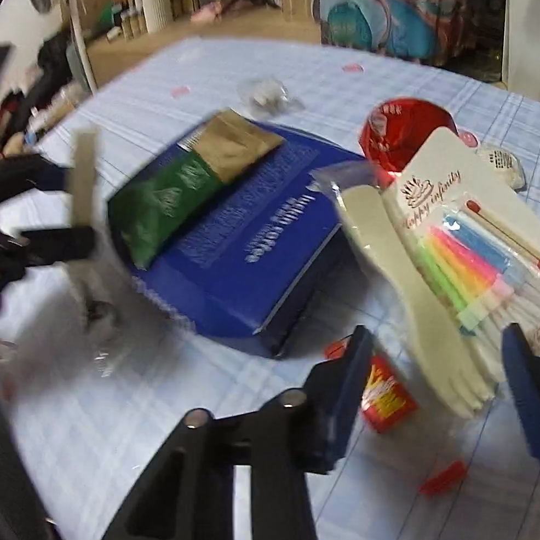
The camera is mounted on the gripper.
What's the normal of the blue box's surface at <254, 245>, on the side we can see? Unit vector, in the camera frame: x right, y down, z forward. x=-0.27, y=-0.56, z=-0.78
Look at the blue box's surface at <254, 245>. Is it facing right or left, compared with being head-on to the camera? Left
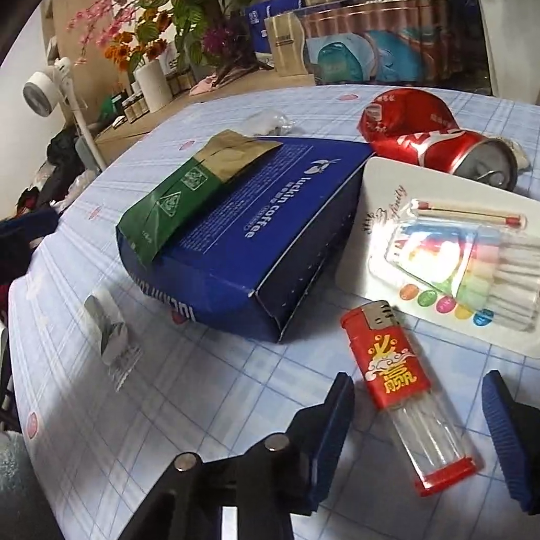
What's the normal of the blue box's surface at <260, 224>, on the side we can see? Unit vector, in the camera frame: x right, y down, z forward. x=-0.40, y=-0.65, z=-0.65
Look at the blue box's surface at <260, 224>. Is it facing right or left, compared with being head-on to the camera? Left
